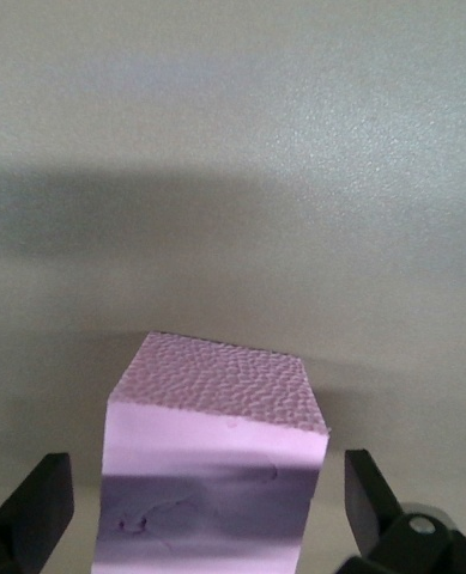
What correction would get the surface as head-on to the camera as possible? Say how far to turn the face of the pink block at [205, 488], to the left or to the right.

Turn it to the right by 4 deg.

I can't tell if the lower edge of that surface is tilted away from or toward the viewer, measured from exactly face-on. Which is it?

Away from the viewer.

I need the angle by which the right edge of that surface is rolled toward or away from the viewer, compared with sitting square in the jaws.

Toward the viewer by 1 deg.

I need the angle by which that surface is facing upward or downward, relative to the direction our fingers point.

Downward by 5 deg.

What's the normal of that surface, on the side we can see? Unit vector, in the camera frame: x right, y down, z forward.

[-0.01, 0.19, -0.98]

